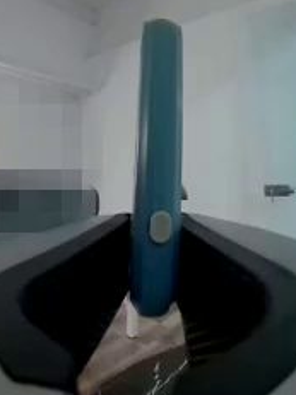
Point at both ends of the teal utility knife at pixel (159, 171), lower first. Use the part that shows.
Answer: (153, 338) and (164, 19)
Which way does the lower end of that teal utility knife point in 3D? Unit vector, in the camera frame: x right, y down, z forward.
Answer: (-0.04, 0.99, 0.16)
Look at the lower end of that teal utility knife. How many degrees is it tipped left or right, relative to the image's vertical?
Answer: 2 degrees left
